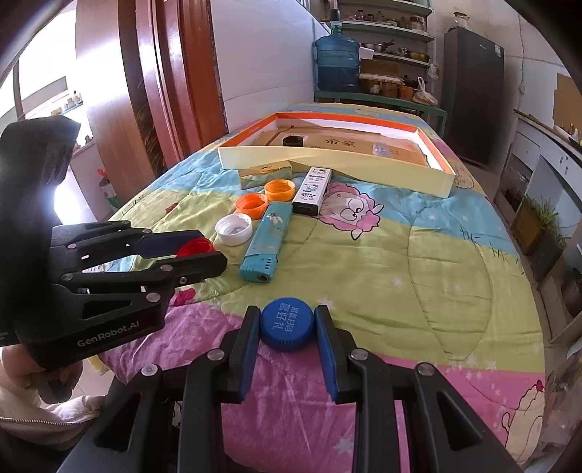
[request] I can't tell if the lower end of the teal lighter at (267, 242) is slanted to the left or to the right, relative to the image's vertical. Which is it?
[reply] left
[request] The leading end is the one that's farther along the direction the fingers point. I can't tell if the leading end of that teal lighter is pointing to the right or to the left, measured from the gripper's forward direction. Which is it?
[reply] right
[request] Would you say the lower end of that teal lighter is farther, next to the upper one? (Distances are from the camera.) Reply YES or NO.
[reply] NO
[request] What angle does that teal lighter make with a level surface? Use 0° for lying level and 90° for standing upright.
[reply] 0 degrees
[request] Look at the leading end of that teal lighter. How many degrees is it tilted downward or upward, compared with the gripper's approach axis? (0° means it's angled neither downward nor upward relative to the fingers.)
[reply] up by 33 degrees
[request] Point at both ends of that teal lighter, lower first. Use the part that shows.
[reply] (252, 283) and (283, 201)
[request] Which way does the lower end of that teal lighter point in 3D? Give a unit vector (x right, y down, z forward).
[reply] (-0.19, 0.67, -0.72)
